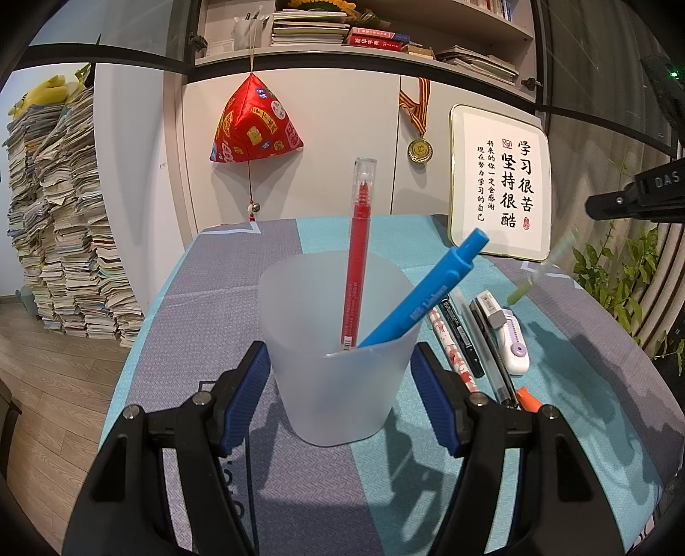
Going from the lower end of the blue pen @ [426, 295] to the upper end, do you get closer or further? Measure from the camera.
closer
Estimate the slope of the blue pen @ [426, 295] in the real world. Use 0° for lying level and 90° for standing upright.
63°
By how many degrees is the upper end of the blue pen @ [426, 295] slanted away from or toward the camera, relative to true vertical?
4° away from the camera
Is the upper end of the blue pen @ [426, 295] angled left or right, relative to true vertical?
right
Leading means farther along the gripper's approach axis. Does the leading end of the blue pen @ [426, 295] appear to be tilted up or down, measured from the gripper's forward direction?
down
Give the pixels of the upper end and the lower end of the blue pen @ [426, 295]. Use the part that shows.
[483, 233] and [365, 354]
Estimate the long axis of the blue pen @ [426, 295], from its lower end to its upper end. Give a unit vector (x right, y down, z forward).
[0.47, -0.67, -0.58]
